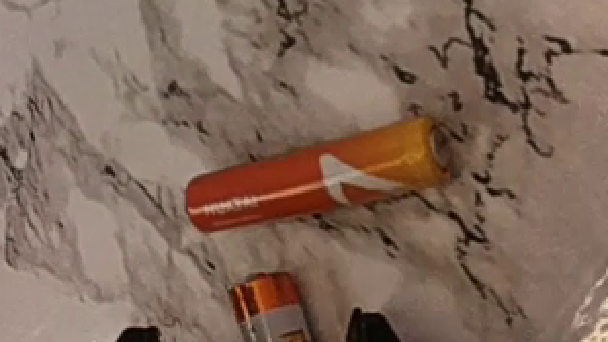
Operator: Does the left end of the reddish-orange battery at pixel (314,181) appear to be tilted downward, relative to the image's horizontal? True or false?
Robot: True
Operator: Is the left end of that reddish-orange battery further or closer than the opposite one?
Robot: Further
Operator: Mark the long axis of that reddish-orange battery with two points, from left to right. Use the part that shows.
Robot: (187,208) and (441,149)
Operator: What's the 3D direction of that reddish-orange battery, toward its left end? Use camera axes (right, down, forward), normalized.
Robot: x=-0.85, y=0.21, z=0.48
